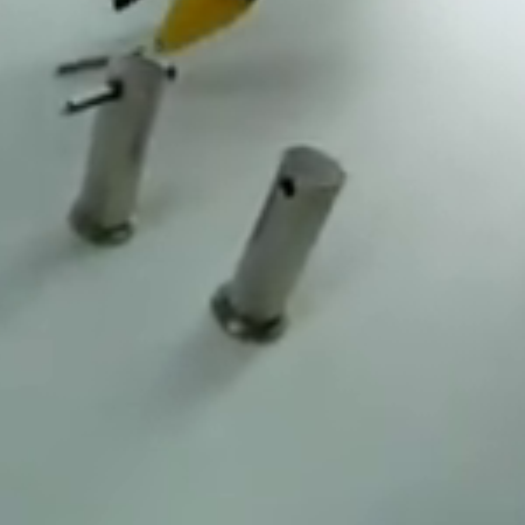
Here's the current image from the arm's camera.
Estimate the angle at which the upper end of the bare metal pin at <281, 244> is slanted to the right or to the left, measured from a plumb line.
0 degrees
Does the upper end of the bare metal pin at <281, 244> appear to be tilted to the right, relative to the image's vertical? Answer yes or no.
yes
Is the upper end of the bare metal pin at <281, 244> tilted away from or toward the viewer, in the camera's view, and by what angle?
toward the viewer by 39 degrees
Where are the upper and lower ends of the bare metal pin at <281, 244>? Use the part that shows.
<321, 151> and <238, 337>
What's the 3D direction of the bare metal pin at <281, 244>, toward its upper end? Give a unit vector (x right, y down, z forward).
[0.31, -0.70, -0.64]
